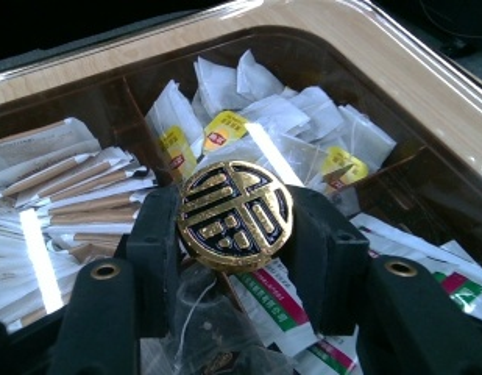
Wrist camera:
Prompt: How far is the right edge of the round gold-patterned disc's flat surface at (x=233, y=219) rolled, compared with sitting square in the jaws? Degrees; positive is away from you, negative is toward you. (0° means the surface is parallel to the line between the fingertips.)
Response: -8

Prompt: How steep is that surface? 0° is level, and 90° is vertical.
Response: 7 deg

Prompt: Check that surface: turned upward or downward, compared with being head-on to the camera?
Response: up

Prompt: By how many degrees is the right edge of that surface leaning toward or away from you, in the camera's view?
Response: 3 deg toward

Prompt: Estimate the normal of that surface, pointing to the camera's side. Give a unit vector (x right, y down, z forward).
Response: (-0.03, -0.55, -0.83)

